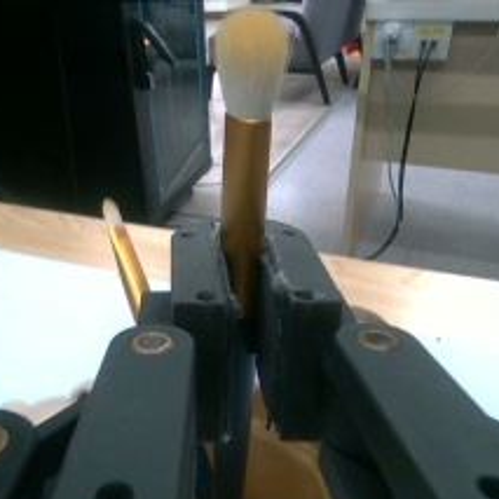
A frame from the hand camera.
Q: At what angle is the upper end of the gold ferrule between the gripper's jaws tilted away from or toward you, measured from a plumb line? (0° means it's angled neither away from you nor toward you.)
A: 14 degrees away.
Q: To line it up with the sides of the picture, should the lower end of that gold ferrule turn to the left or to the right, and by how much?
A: Turn it 1 degree right.
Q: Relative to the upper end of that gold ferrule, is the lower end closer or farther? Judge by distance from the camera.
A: Farther.
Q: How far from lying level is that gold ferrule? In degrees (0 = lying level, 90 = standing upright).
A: 76 degrees.
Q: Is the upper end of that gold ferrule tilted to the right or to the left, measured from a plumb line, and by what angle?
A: 1 degree left.
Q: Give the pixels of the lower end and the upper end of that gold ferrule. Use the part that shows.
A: <242, 317> and <246, 115>
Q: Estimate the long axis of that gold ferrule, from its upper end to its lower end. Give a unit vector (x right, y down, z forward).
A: x=-0.02, y=0.97, z=0.26
